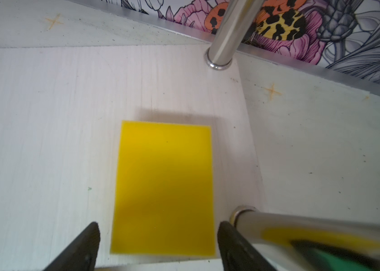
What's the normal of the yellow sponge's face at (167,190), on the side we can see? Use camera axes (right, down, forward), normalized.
x=0.23, y=-0.30, z=-0.93
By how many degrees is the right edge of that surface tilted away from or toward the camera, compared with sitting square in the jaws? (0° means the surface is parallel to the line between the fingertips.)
away by 2°
